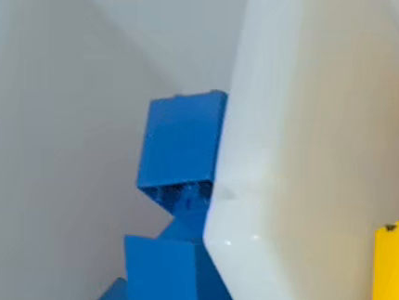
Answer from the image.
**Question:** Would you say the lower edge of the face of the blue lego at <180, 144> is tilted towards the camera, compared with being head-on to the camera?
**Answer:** Yes

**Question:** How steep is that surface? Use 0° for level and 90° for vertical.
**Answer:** 2°

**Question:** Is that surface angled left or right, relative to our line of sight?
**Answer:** Left

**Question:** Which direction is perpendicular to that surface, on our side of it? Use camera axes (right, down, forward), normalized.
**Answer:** [-0.62, -0.57, -0.54]

